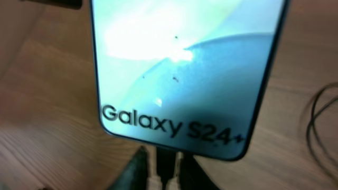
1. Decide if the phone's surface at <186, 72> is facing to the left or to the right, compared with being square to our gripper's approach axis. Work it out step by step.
Normal (right, down, forward): x=-0.21, y=0.30, z=-0.93
Fingers: x=0.00, y=-0.42, z=0.91
Result: left
